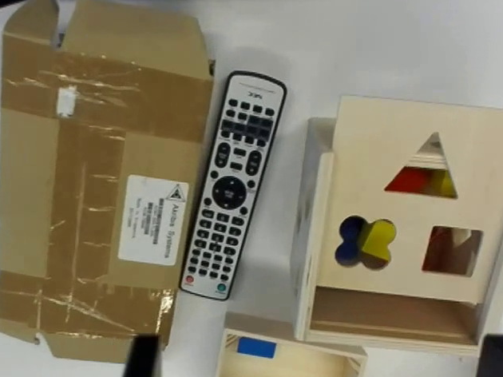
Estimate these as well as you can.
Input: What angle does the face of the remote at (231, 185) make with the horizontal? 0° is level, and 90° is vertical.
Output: 3°
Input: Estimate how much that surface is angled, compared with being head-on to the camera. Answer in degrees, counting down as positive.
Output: 15
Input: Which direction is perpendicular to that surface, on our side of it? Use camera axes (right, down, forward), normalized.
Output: [0.02, 0.26, -0.97]
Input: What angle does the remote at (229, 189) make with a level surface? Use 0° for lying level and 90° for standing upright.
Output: 0°
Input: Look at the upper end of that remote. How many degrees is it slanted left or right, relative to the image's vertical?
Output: Right by 15°
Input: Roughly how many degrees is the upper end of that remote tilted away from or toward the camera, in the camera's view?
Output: Toward by 15°
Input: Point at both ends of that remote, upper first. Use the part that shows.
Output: (259, 74) and (201, 296)
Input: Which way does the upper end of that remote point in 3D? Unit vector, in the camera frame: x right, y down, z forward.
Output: [0.26, -0.94, -0.24]
